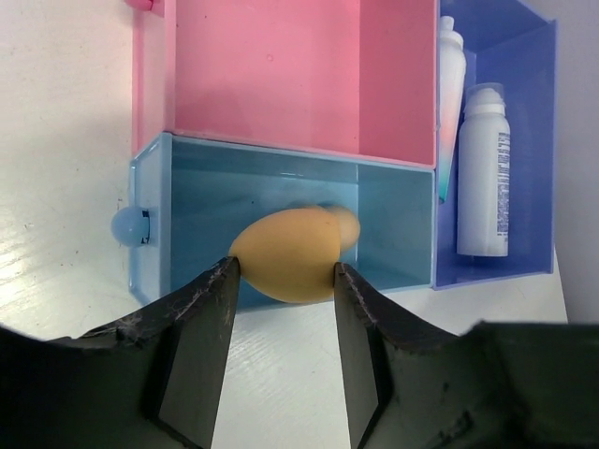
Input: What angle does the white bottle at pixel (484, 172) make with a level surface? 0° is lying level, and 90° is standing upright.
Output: 2°
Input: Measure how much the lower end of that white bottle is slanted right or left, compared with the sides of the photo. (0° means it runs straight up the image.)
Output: 1° left
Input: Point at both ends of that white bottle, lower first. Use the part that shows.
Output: (482, 256) and (485, 83)
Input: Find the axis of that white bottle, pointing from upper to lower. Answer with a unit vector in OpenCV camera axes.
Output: x=-0.03, y=1.00, z=-0.03
